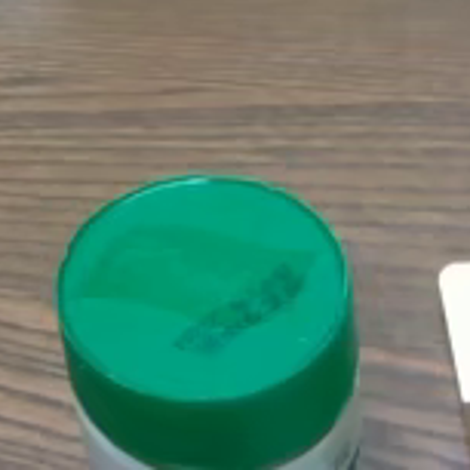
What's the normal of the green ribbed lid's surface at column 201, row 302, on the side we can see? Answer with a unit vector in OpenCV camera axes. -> [-0.07, -0.69, -0.72]
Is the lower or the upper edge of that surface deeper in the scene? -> upper
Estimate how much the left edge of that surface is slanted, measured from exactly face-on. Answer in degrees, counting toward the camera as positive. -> -6
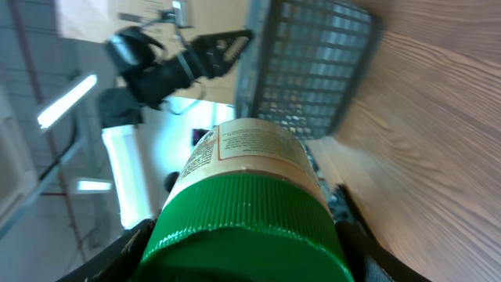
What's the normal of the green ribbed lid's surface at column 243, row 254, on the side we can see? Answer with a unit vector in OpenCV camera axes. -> [0.02, 0.46, -0.89]
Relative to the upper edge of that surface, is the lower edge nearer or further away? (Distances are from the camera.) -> further away
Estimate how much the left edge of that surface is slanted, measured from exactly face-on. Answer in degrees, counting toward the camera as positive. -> 0
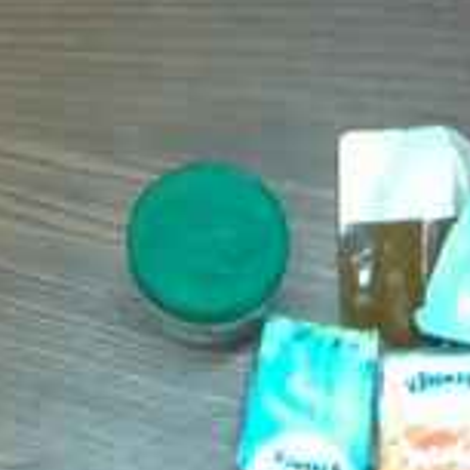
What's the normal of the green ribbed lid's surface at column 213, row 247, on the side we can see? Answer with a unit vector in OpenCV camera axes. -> [0.04, -0.22, -0.97]
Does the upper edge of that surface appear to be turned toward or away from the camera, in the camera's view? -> away
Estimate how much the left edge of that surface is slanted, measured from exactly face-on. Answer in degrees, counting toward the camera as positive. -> 1
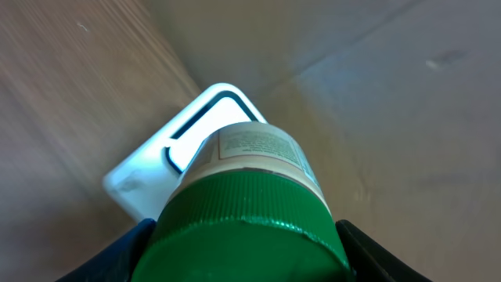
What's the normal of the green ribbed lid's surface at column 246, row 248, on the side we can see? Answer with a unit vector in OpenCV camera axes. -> [0.01, 0.30, -0.95]
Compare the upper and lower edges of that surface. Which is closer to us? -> upper
